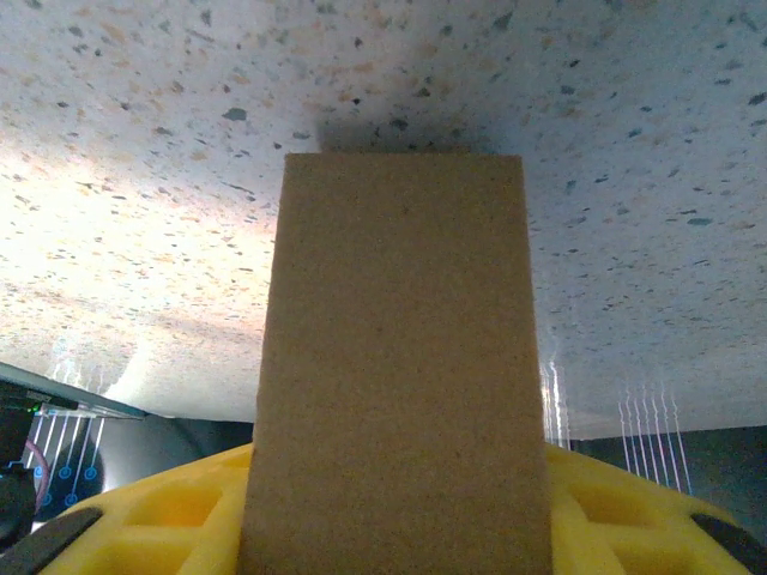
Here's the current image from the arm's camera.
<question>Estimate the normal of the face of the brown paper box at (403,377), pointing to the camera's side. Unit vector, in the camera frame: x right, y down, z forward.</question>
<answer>[0.00, -0.24, -0.97]</answer>
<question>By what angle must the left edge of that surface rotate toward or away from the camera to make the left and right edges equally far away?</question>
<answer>turn it 3° away from the camera</answer>
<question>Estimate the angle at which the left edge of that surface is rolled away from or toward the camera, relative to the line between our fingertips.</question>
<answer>1° toward</answer>
